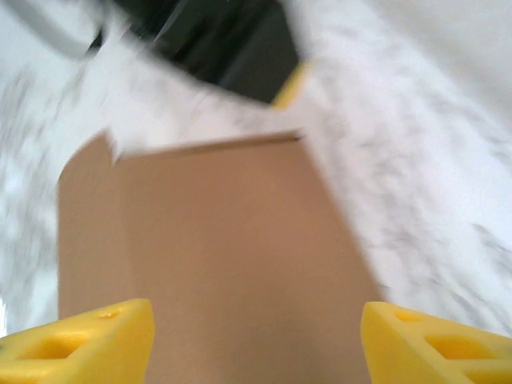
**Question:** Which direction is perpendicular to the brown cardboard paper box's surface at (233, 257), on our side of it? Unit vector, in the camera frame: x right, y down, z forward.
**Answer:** (0.23, -0.51, -0.83)

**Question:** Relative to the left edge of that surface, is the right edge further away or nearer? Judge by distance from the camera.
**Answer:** further away

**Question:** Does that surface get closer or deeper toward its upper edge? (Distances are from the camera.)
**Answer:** deeper

